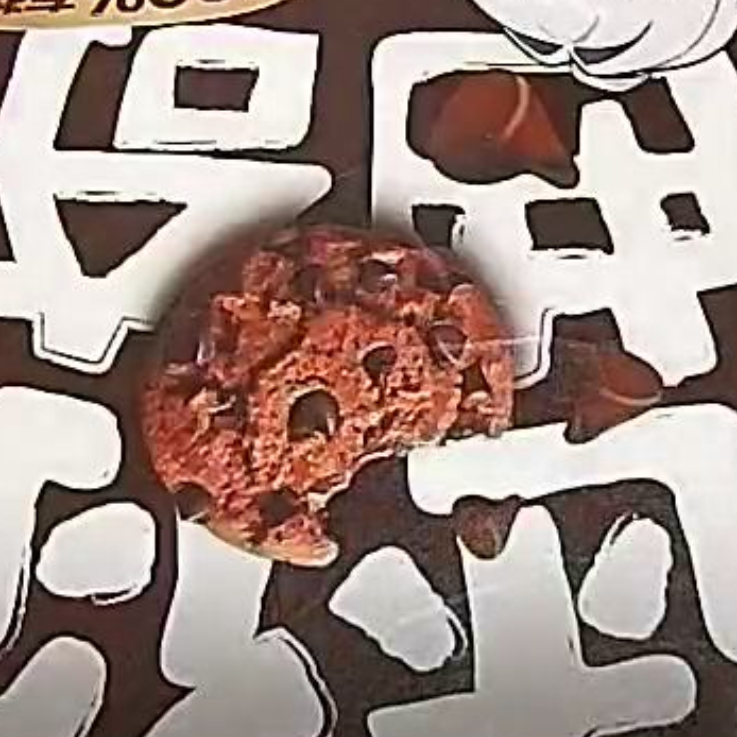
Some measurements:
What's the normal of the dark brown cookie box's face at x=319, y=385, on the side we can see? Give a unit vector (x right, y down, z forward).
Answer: [0.01, -0.42, -0.91]
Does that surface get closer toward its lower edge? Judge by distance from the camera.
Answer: yes
